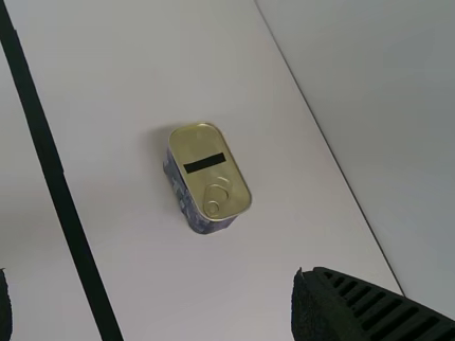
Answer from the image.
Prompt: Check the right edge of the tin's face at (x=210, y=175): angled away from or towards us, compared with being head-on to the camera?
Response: Away

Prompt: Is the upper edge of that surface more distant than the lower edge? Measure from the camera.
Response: Yes

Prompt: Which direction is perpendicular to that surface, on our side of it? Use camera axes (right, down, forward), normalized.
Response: [0.27, -0.45, -0.85]

